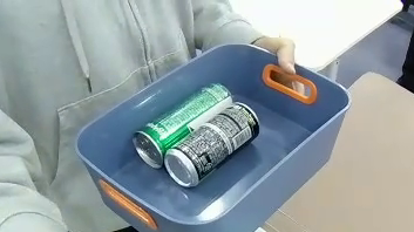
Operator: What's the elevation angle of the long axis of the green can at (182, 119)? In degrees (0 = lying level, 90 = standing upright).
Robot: 0 degrees
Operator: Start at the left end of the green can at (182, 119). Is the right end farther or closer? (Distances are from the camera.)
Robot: farther
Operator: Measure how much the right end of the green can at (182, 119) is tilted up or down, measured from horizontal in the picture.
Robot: up by 35 degrees
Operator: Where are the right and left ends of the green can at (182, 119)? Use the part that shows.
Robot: (227, 88) and (137, 152)
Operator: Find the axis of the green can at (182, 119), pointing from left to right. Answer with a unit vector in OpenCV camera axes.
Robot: x=0.70, y=-0.51, z=0.50
